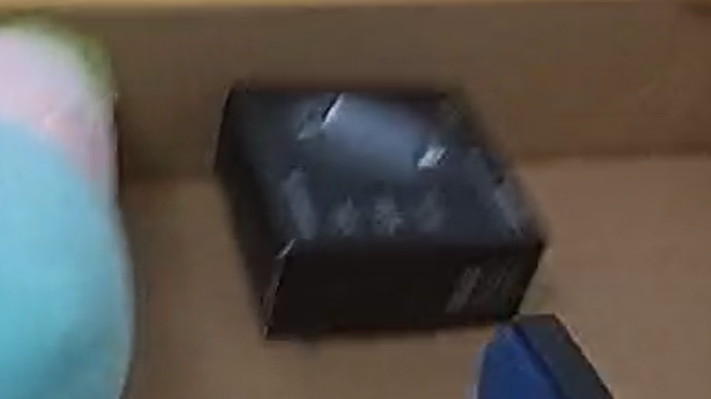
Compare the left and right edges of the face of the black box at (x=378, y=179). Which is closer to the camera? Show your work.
Normal (right, down, forward): x=0.21, y=-0.77, z=-0.61
Result: The left edge.
